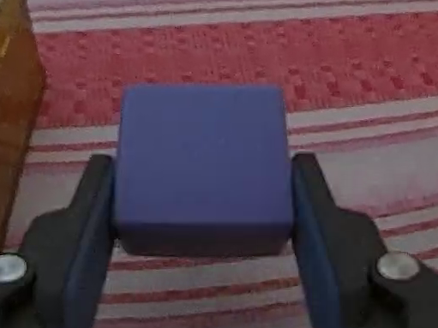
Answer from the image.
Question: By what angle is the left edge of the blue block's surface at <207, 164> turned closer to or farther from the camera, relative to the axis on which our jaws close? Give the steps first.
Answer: Normal (right, down, forward): (0.02, -0.45, -0.89)
Line between the fingertips: (1.00, 0.00, 0.05)
Result: farther by 1 degree

